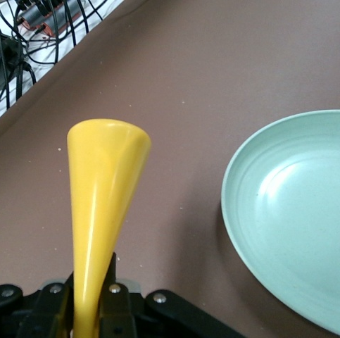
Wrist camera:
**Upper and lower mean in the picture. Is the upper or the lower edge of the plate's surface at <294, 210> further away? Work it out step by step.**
Normal (right, down, forward): [-0.09, -0.52, -0.85]
Result: the upper edge

